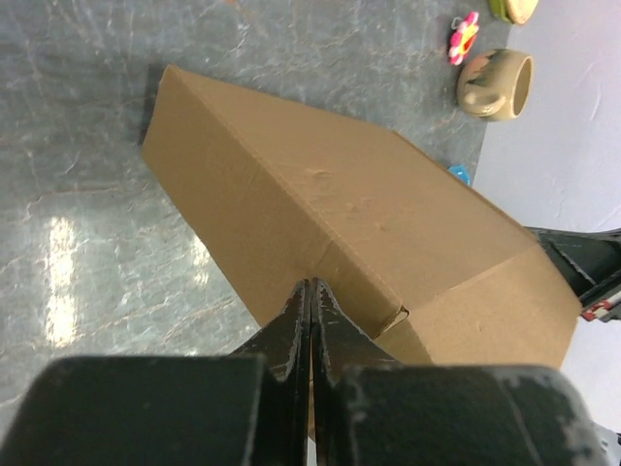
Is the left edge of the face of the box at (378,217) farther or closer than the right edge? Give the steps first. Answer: Normal (right, down, forward): (0.47, -0.75, -0.47)
Result: closer
